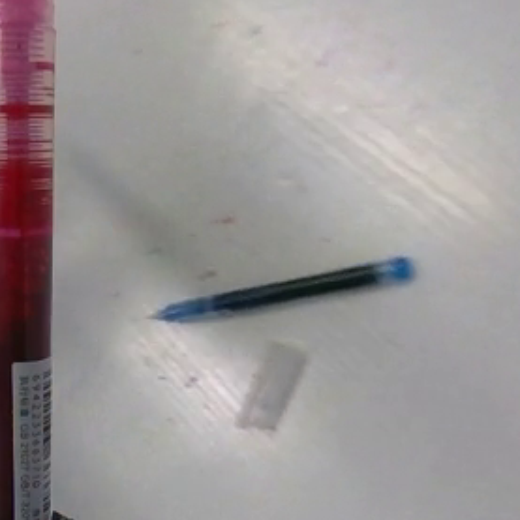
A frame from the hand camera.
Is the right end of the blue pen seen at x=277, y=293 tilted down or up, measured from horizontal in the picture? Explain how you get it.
Ends: right x=413, y=267; left x=153, y=317
Result: up
